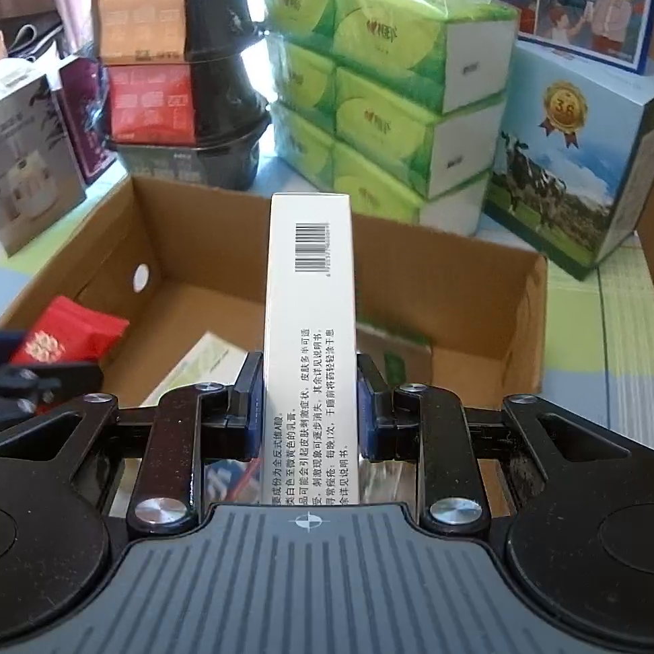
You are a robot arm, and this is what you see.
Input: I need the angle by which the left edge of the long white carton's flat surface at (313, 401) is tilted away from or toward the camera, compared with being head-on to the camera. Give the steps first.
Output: Normal (right, down, forward): (0.07, -0.40, -0.92)
Result: Toward by 3°.
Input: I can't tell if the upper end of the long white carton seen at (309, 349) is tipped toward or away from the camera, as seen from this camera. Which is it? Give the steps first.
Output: Ends: upper (309, 193); lower (309, 505)
Axis, lower to upper (right, down, forward): (-0.01, -0.93, 0.38)
Result: Away.
